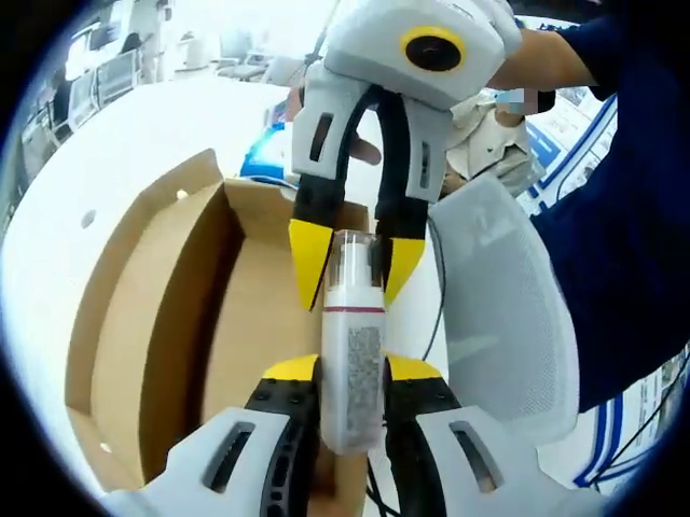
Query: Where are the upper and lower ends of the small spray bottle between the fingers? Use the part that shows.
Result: (355, 231) and (350, 455)
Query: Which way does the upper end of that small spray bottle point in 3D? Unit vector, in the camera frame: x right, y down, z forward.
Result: [0.03, -0.94, 0.33]
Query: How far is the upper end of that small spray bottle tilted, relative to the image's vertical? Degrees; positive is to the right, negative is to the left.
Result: 1
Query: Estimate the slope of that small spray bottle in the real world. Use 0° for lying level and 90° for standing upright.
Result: 14 deg
